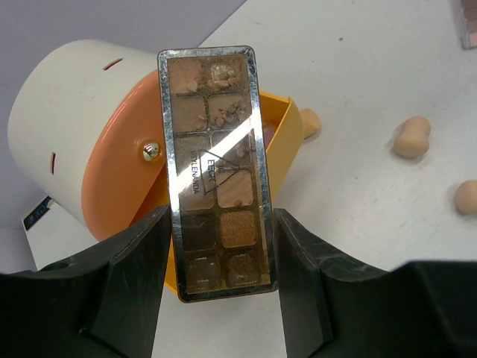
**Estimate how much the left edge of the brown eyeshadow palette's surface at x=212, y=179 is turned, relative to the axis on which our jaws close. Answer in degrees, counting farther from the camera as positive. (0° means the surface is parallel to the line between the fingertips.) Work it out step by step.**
Normal (right, down, forward): (0.07, -0.08, -0.99)
Line between the fingertips: (1.00, 0.00, 0.01)
Result: -4

